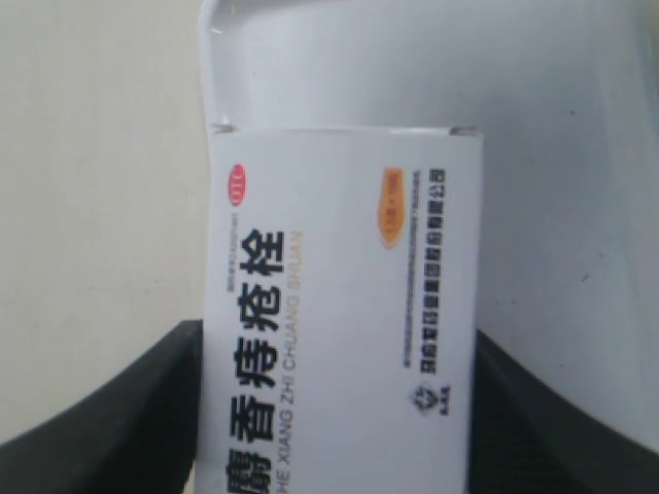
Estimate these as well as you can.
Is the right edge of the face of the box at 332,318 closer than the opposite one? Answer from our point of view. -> Yes
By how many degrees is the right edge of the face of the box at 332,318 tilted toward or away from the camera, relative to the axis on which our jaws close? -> Toward by 13 degrees
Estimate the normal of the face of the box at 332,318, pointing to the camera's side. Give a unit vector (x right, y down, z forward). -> (-0.21, -0.01, -0.98)
